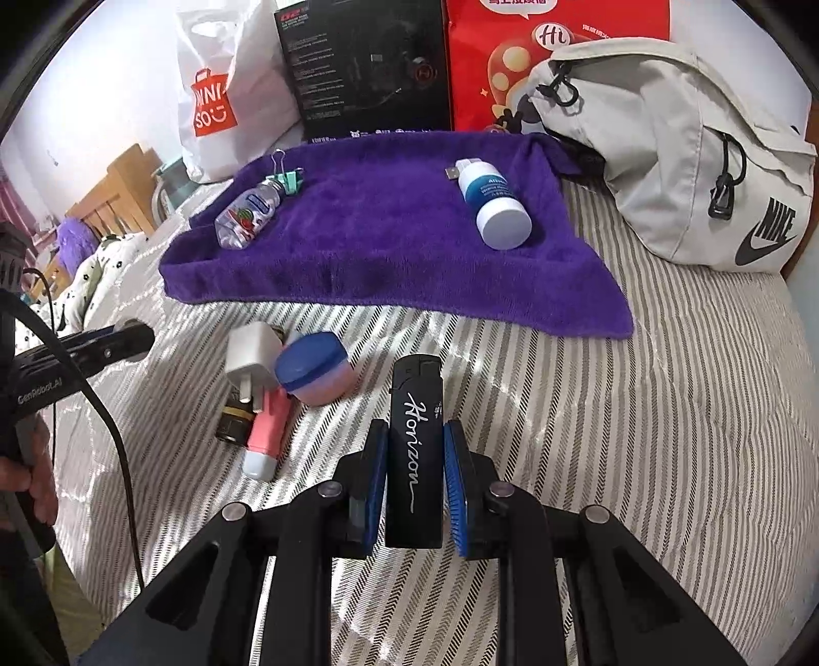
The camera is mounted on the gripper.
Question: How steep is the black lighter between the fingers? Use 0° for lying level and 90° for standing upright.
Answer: 2 degrees

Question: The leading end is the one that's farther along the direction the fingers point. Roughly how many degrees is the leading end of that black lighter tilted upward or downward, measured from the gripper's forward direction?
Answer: 45 degrees up

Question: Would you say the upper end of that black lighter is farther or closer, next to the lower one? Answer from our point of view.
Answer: Farther

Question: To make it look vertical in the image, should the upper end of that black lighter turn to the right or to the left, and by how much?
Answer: Turn it 2 degrees left

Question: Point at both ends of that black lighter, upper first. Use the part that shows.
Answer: (420, 355) and (412, 548)

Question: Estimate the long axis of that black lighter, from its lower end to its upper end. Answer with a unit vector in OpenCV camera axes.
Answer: x=0.05, y=-0.84, z=0.54

